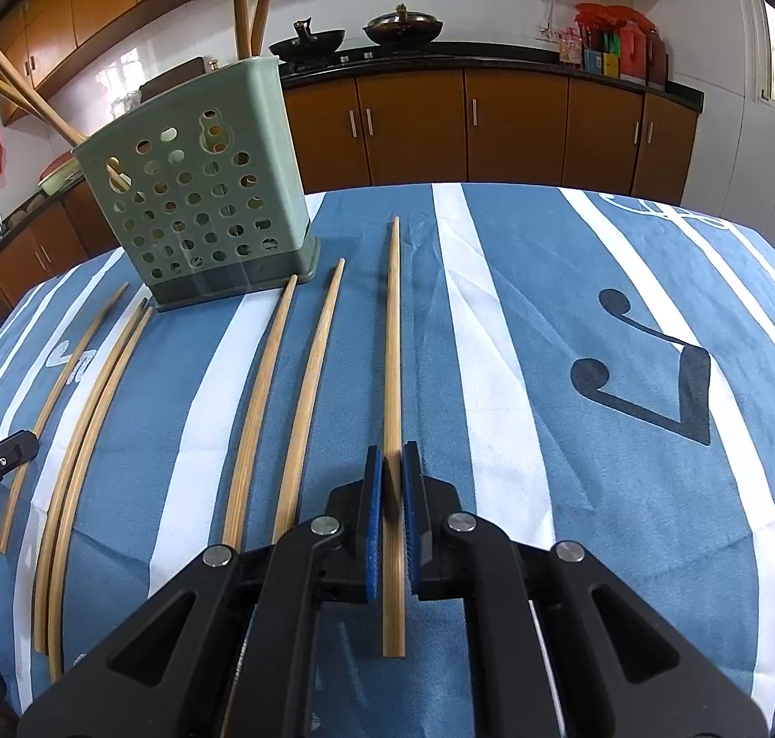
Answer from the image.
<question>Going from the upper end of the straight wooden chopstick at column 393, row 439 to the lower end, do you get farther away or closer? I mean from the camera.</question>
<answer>Closer.</answer>
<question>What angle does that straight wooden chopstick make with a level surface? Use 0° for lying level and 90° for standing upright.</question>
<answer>0°.</answer>
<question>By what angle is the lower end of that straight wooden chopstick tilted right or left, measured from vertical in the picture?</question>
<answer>0°.</answer>
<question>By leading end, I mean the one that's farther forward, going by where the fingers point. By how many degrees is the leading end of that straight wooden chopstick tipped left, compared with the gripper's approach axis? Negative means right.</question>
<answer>0</answer>
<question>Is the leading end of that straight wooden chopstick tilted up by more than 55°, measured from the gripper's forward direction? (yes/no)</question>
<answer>No.</answer>
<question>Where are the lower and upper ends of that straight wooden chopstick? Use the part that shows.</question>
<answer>column 393, row 657 and column 393, row 217</answer>
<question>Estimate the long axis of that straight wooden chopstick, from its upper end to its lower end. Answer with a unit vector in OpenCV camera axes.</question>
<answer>(-0.01, 0.76, -0.64)</answer>
